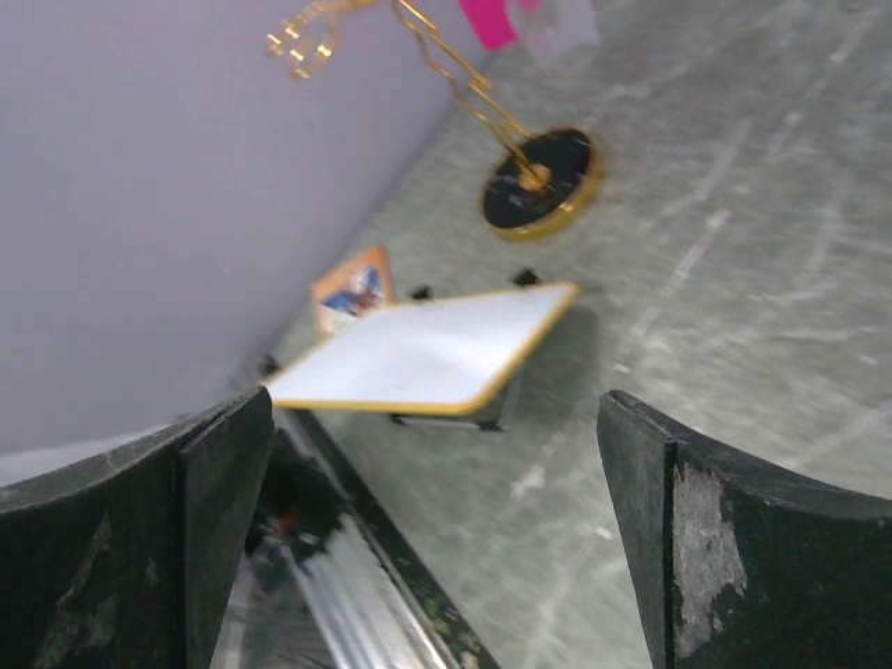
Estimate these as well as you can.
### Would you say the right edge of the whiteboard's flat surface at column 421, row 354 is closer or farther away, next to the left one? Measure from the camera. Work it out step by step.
Normal (right, down, forward): (-0.35, -0.88, -0.34)
Result: closer

